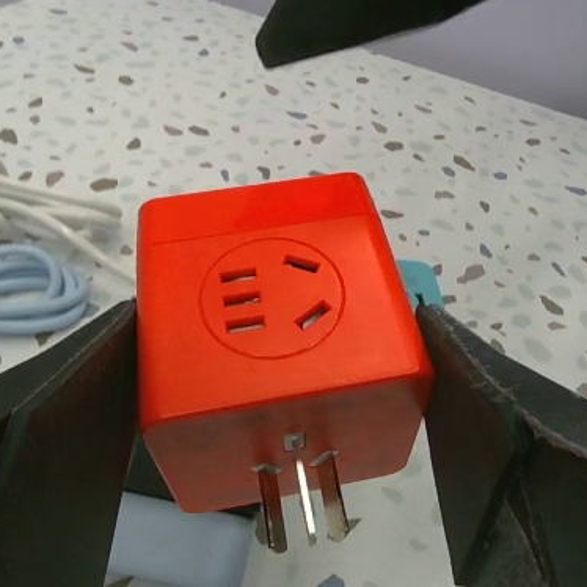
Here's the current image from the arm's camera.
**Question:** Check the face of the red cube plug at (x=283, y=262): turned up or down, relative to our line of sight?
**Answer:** Up

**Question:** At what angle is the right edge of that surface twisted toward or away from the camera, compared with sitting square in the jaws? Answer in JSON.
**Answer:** {"direction": "toward", "degrees": 1}

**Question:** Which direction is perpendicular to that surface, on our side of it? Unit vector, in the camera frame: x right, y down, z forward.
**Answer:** [-0.04, -0.55, -0.83]

